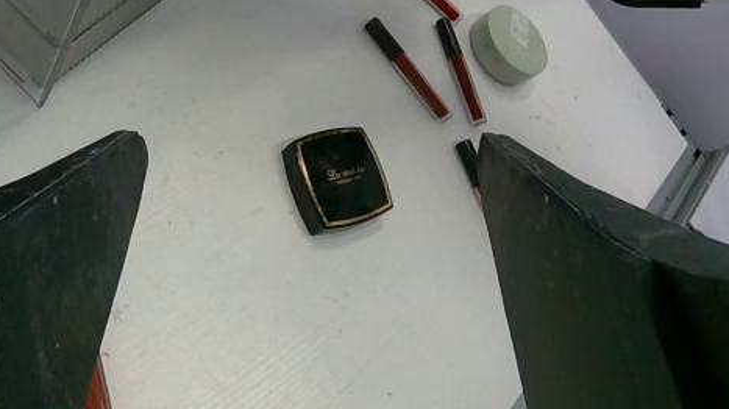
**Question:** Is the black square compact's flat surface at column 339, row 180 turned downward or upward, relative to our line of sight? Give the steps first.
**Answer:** Normal (right, down, forward): (0.55, -0.28, -0.79)
Result: Up

